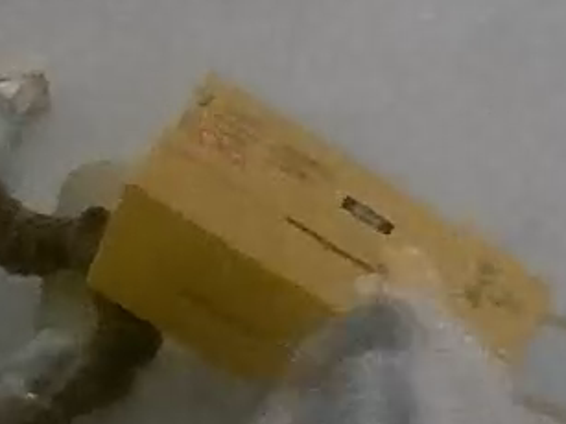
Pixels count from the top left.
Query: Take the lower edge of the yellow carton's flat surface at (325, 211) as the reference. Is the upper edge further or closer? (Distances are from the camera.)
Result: Further.
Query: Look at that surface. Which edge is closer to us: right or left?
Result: The left edge.
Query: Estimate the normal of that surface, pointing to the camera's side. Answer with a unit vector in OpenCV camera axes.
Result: (0.29, -0.58, -0.77)
